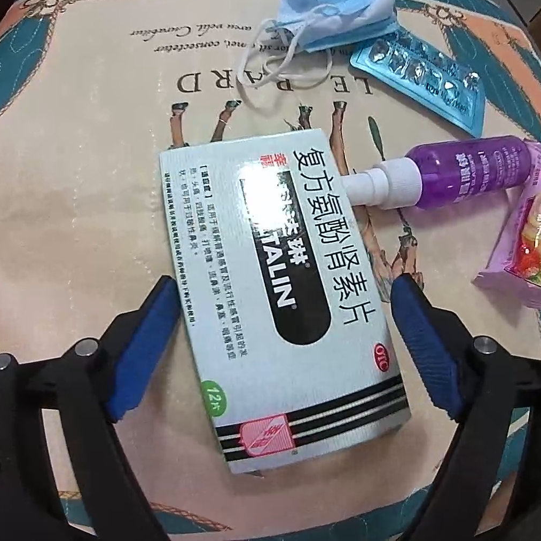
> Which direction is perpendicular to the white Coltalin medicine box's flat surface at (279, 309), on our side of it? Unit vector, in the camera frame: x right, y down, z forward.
x=0.10, y=-0.17, z=-0.98
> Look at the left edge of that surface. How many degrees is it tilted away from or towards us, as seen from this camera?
7° towards.
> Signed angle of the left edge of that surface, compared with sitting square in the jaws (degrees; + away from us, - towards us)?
-7
